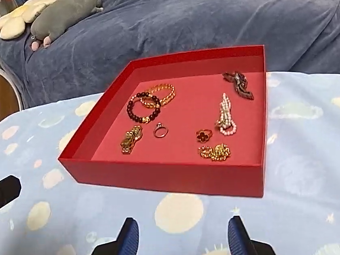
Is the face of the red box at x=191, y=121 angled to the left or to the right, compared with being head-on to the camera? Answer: left
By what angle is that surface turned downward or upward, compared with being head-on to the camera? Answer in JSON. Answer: {"direction": "up", "degrees": 50}
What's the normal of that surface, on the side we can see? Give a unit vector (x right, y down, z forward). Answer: (-0.30, -0.72, -0.62)
